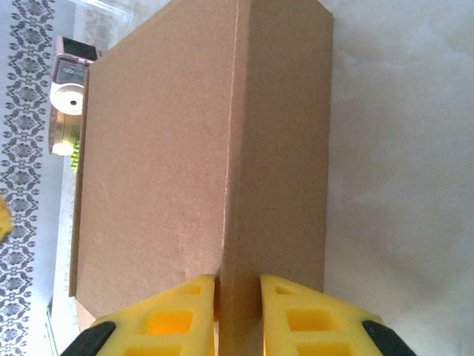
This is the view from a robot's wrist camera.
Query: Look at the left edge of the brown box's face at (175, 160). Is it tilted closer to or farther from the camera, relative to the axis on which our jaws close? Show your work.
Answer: Normal (right, down, forward): (-0.72, -0.05, -0.70)
Line between the fingertips: (1.00, 0.00, 0.00)
Result: Farther.
